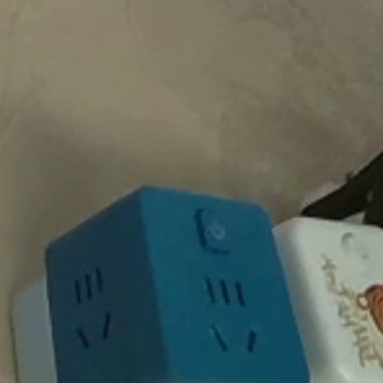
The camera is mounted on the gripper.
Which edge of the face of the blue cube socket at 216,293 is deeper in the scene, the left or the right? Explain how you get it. Normal (right, down, forward): (0.60, -0.37, -0.71)
Result: The right edge.
